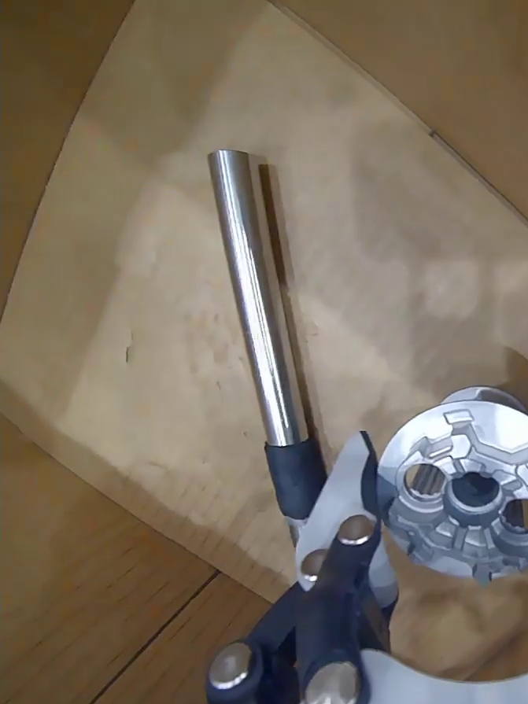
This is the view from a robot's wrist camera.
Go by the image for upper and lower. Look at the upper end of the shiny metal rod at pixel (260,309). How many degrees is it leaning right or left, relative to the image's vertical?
left by 12°
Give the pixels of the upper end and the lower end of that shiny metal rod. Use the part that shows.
(229,149) and (291,445)
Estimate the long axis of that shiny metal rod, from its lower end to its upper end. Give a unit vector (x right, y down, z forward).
x=-0.18, y=-0.98, z=-0.12
